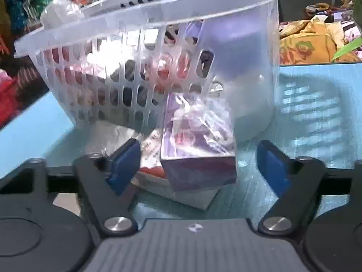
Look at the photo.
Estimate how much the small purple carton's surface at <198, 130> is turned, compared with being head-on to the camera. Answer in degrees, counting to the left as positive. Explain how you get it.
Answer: Normal (right, down, forward): (-0.10, -0.67, -0.73)
Result: 4
